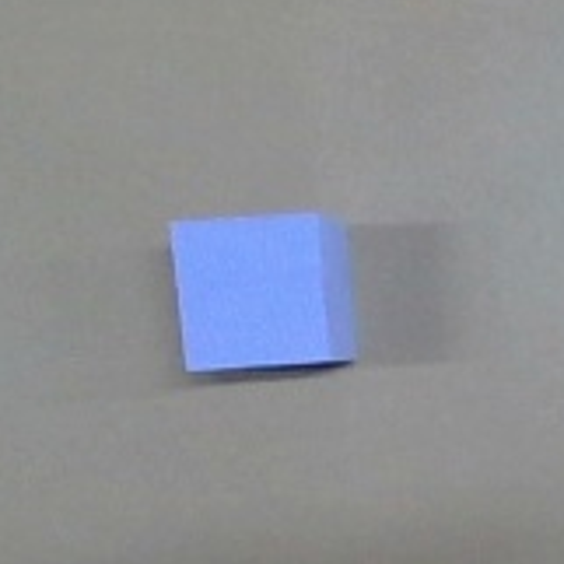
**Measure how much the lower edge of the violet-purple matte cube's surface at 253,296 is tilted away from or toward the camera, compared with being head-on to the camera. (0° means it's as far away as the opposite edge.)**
toward by 2 deg

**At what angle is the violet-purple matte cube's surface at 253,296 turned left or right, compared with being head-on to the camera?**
left by 15 deg

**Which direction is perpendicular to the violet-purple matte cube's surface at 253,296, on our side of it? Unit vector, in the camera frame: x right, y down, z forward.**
x=-0.25, y=-0.04, z=-0.97

